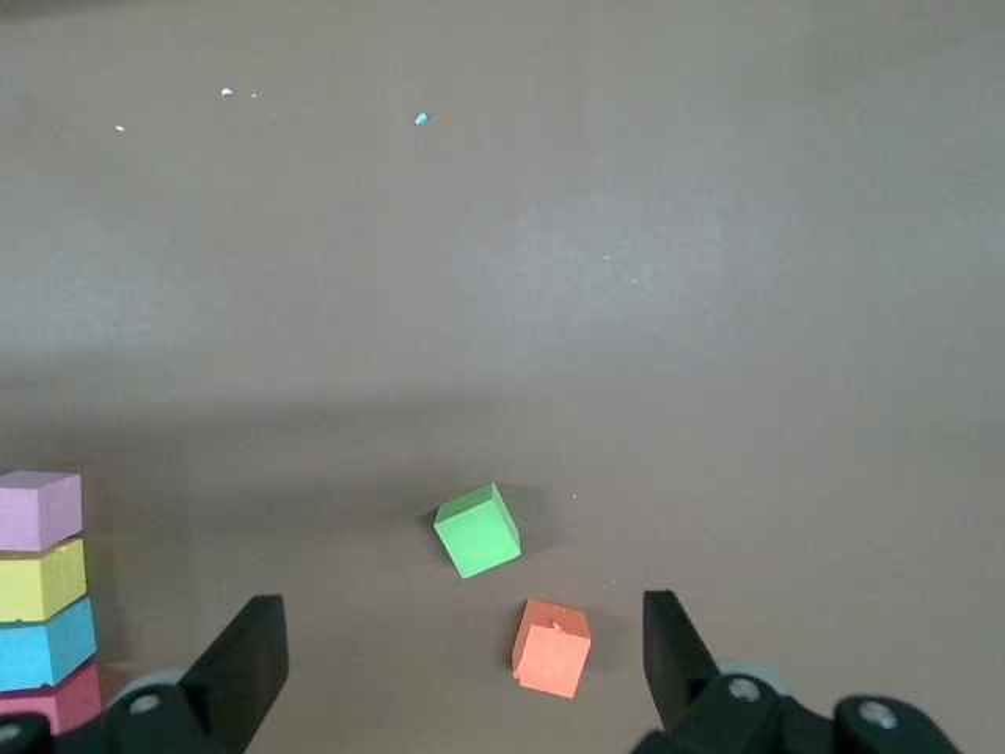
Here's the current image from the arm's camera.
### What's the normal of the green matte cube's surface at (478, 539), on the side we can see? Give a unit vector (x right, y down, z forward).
x=0.00, y=0.08, z=-1.00

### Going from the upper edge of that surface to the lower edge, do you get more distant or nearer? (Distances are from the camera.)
More distant

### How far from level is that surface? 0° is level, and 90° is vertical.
0°

